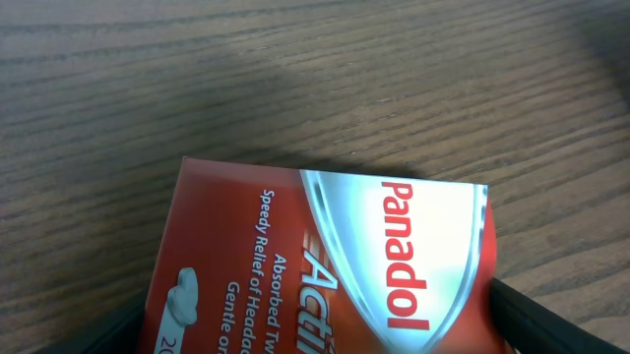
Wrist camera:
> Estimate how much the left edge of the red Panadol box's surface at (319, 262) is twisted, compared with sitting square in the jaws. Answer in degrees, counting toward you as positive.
1
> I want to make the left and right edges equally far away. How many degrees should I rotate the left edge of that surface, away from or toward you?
turn it away from me by 2 degrees
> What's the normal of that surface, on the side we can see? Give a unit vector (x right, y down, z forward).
[0.02, -0.36, -0.93]
